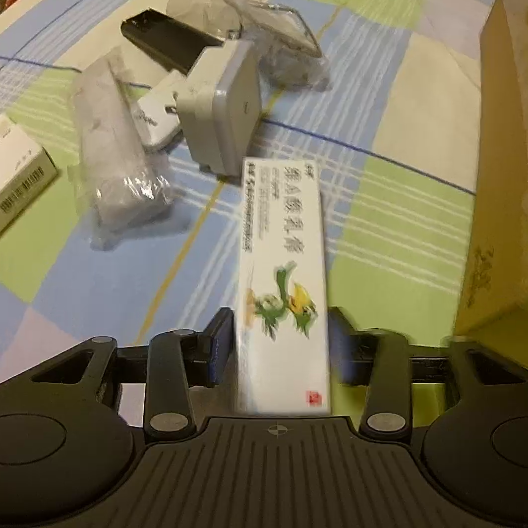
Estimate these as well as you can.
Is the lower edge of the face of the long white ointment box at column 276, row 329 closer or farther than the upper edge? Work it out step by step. Normal (right, down, forward): x=-0.04, y=-0.44, z=-0.90
Result: Closer.
